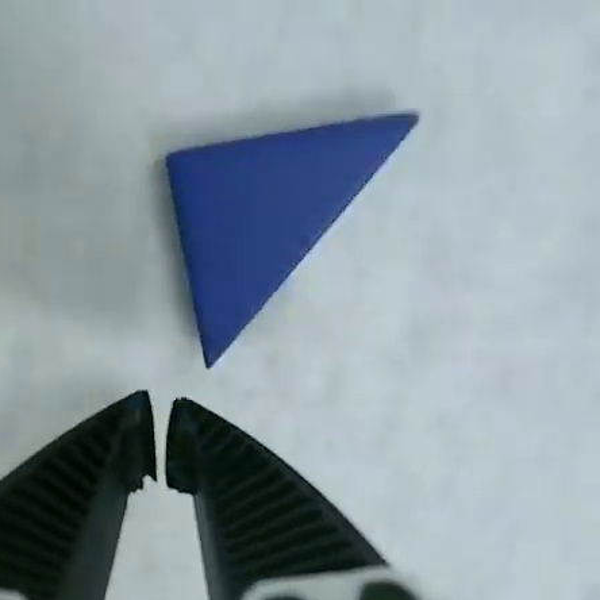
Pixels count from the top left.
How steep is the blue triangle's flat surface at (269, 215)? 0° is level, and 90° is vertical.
2 deg

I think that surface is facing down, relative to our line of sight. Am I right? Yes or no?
yes

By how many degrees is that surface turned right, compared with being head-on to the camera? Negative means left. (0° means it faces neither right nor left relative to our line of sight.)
7

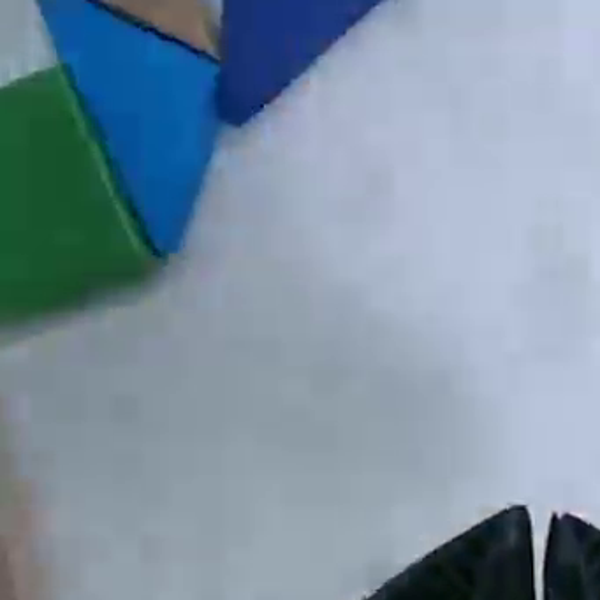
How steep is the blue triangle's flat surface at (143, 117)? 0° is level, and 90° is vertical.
2 deg

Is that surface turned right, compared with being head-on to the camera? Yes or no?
no

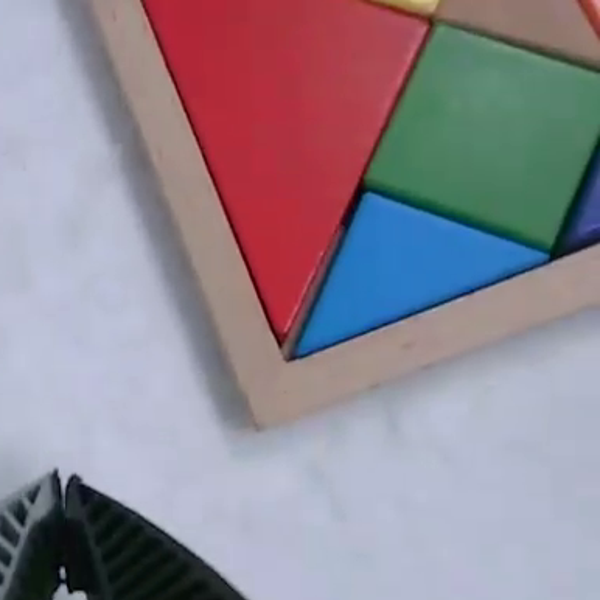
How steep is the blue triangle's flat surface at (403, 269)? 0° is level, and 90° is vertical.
1 deg

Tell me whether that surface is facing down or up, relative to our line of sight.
up

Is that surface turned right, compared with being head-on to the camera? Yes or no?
yes

